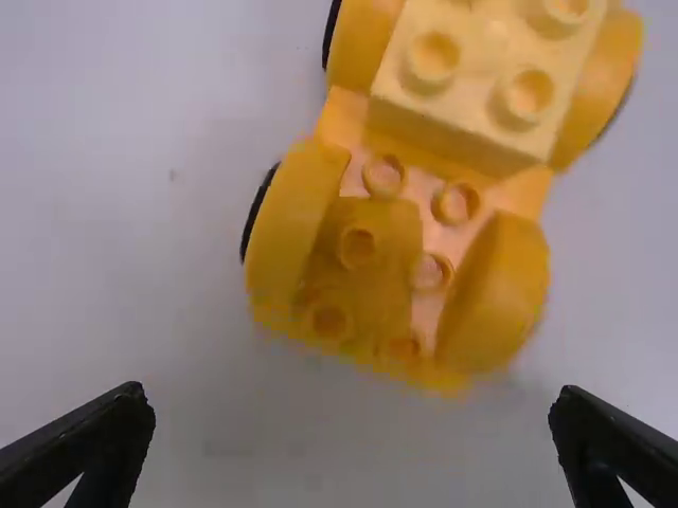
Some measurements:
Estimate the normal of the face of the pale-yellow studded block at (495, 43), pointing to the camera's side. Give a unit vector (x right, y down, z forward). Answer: (-0.06, 0.07, -1.00)
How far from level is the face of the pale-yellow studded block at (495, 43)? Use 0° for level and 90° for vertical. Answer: 3°
